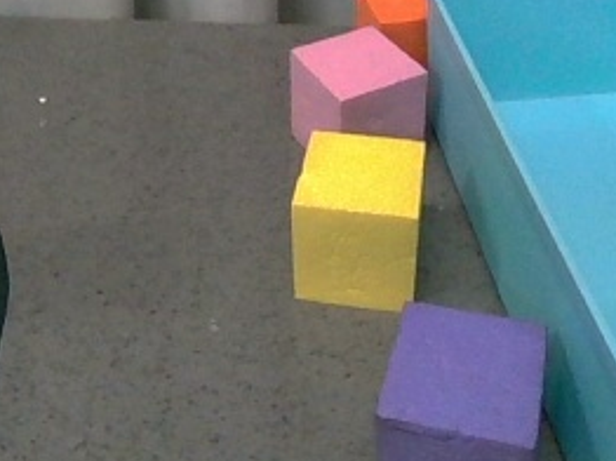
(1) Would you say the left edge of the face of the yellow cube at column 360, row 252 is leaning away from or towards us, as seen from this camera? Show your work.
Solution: Normal (right, down, forward): [-0.18, 0.69, -0.70]
Result: away from us
